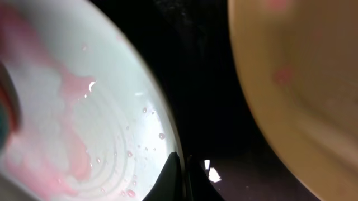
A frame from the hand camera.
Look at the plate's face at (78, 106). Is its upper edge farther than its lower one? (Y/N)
N
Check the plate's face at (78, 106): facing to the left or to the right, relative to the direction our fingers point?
To the left
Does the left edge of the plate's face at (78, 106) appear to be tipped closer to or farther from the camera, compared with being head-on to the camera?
Farther from the camera
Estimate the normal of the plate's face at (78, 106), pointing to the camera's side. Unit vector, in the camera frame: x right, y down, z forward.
[-0.29, 0.29, -0.91]
